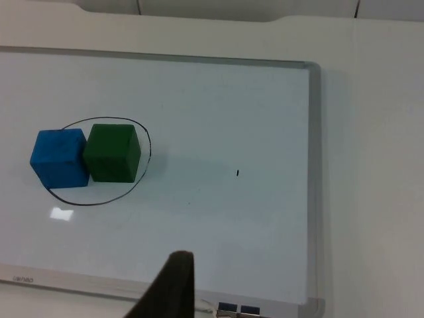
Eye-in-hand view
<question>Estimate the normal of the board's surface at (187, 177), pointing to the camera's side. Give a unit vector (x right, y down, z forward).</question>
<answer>(-0.05, -0.66, -0.75)</answer>
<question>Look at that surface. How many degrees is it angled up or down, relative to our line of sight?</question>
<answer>Up by 39°.</answer>
